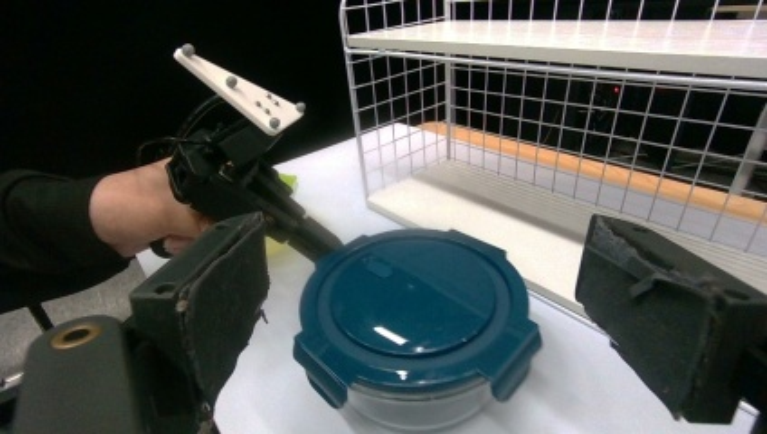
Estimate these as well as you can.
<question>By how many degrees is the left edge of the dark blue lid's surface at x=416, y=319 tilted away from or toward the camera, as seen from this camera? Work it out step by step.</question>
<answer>Normal (right, down, forward): x=-0.07, y=-0.85, z=-0.52
Result: 2° away</answer>
